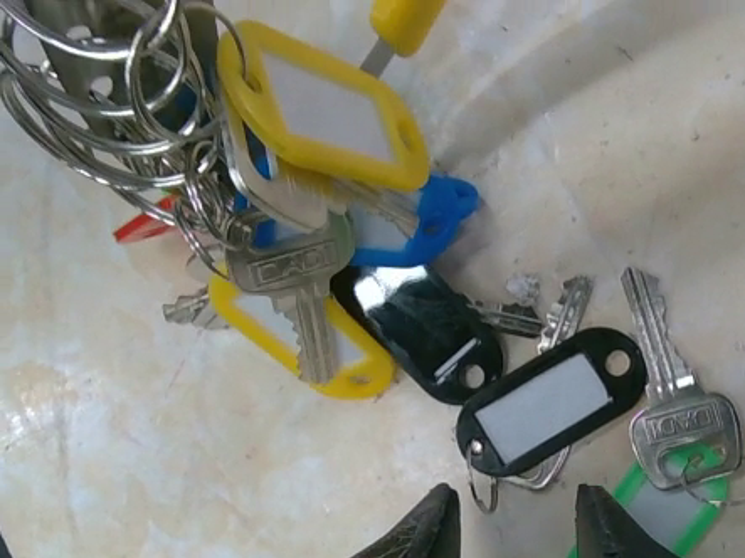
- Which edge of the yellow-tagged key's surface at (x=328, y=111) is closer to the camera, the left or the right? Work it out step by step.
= Normal (right, down, forward): (0.66, -0.42, -0.62)
Result: left
